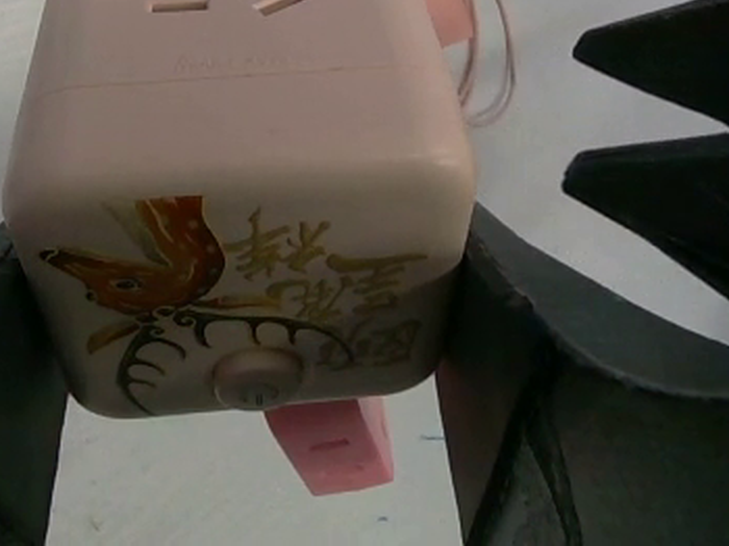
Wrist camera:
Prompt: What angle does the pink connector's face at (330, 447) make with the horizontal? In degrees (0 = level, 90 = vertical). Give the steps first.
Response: Normal (right, down, forward): [0.12, 0.82, -0.55]
Up: [0.70, 0.03, -0.71]
Result: 60 deg.

